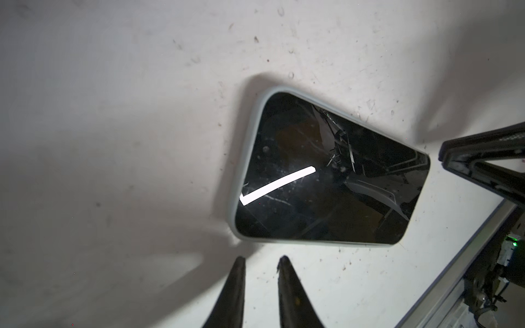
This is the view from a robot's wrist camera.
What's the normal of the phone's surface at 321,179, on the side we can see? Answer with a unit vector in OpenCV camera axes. x=0.38, y=0.20, z=-0.90
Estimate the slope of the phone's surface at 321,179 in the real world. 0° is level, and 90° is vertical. 3 degrees
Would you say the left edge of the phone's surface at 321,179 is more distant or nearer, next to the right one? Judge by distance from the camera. nearer
